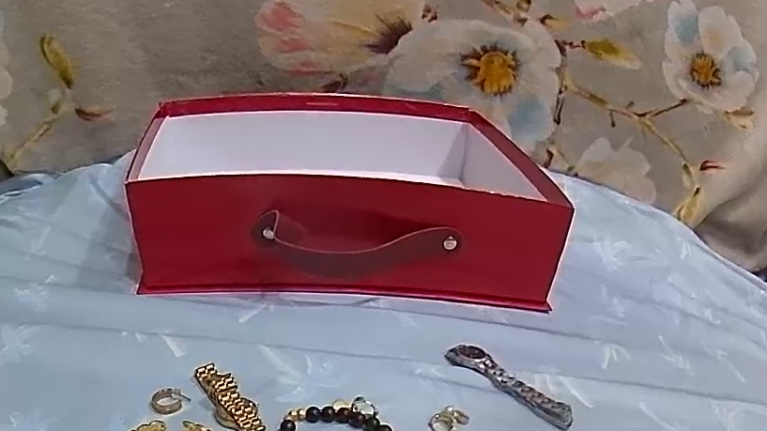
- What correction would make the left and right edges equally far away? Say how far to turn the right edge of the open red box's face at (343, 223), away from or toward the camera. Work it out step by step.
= Normal (right, down, forward): [0.17, 0.44, -0.88]
Result: Turn it 7 degrees toward the camera
